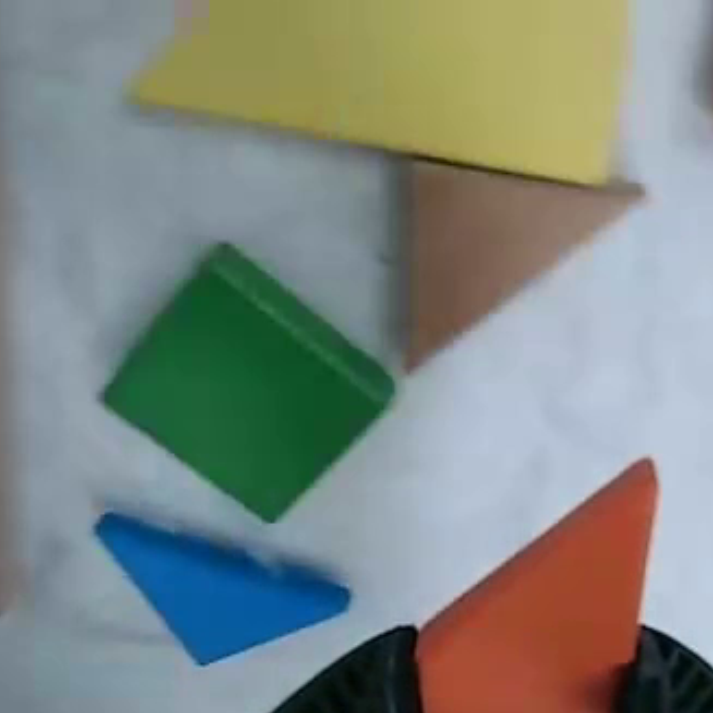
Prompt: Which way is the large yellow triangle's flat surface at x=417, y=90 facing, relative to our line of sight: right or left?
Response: Left

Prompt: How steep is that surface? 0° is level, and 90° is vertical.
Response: 1°

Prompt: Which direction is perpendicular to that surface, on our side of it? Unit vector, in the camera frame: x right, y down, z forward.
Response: x=-0.22, y=0.37, z=-0.90

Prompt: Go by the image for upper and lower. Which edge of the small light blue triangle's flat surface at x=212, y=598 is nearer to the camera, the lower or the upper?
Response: The upper edge

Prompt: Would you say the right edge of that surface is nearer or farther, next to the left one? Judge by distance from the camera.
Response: Nearer

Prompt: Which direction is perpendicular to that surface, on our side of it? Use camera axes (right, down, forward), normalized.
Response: x=-0.24, y=0.41, z=-0.88

